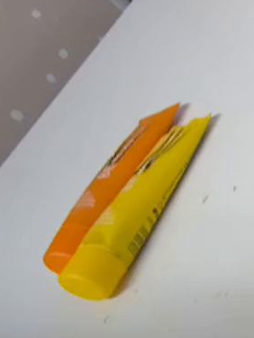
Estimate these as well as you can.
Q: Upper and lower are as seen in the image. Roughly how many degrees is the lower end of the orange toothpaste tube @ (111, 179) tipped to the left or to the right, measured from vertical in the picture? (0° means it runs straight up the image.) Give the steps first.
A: Ends: lower (43, 267); upper (173, 100)
Result: 38 deg to the left
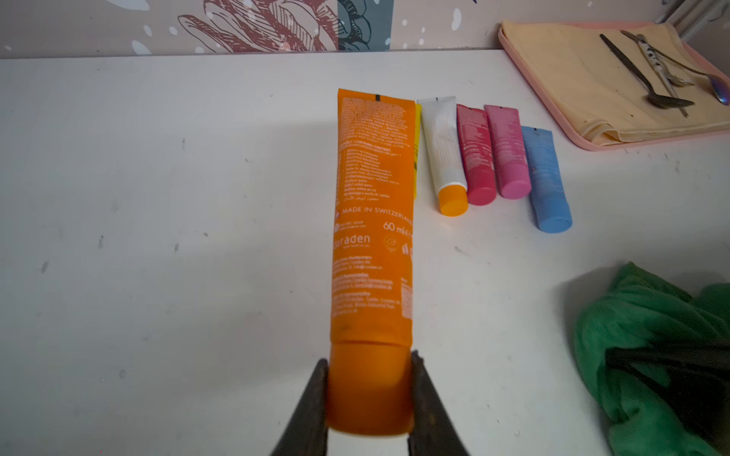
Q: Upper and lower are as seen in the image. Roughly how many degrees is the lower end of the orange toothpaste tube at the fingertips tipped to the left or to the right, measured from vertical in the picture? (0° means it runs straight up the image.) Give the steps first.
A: Ends: lower (365, 436); upper (378, 89)
Result: 2 deg to the left
